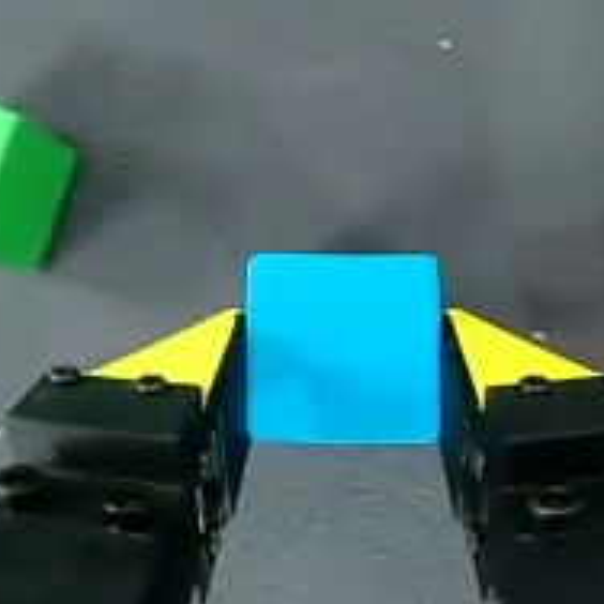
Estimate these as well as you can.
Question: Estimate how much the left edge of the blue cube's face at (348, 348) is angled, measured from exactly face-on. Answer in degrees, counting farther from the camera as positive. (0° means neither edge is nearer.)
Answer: 1

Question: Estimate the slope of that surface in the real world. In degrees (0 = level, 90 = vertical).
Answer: 3 degrees

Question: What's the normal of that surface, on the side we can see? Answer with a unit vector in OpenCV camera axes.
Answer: [-0.08, -0.07, -0.99]

